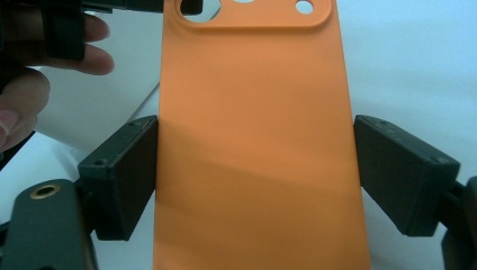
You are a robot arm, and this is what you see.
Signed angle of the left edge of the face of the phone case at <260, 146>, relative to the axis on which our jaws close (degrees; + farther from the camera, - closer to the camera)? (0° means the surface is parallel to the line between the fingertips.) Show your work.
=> Normal (right, down, forward): [-0.02, -0.18, -0.98]
Line between the fingertips: [1.00, 0.01, 0.01]
Result: 1
